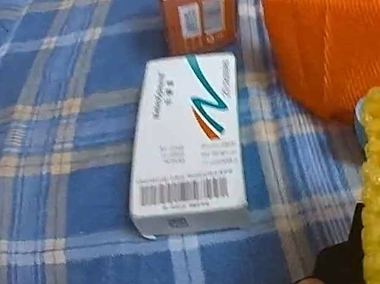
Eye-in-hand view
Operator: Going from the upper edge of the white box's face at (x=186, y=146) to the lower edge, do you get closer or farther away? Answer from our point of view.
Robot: closer
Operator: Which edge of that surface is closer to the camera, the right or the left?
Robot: the right edge
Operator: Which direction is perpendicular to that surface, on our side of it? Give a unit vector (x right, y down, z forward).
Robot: x=-0.19, y=-0.59, z=-0.79
